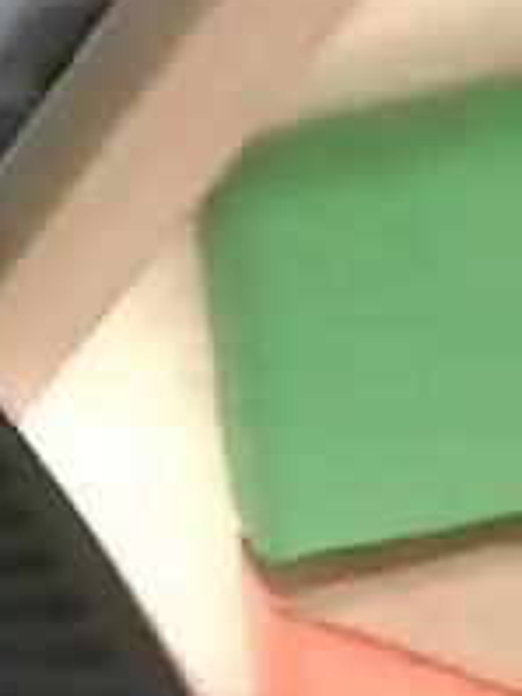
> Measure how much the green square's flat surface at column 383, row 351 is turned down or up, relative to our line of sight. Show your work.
Normal (right, down, forward): (0.26, 0.59, -0.77)
Result: 38° down.
